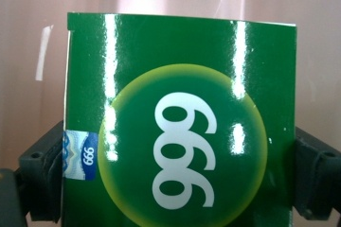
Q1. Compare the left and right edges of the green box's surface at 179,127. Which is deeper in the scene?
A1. Right

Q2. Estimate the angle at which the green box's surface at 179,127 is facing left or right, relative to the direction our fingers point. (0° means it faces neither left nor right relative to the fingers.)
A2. 0 degrees

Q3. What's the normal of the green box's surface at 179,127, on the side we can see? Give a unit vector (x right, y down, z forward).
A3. (0.11, -0.01, -0.99)

